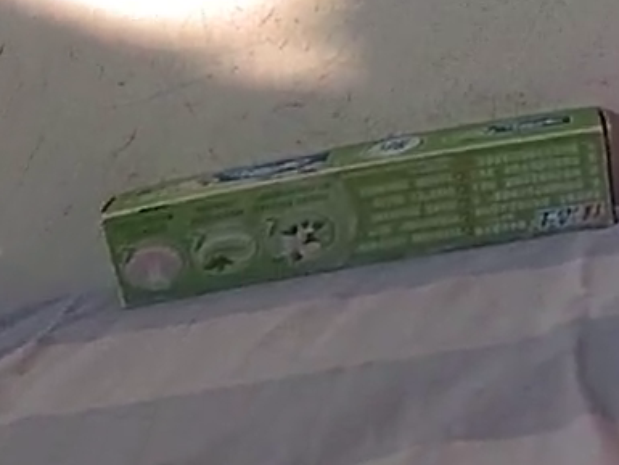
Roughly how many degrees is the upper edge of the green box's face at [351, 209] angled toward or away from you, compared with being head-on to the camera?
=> Toward by 18 degrees
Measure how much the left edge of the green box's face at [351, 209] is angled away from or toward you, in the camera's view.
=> Away by 7 degrees
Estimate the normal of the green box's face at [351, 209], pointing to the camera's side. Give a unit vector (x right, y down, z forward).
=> [-0.15, 0.32, -0.93]
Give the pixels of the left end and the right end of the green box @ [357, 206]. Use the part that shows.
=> [107, 258] and [610, 165]
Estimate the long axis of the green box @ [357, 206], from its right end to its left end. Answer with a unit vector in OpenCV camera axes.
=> [-0.96, 0.16, 0.21]
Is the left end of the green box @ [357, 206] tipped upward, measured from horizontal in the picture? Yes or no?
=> No
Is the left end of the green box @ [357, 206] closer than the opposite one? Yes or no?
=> No
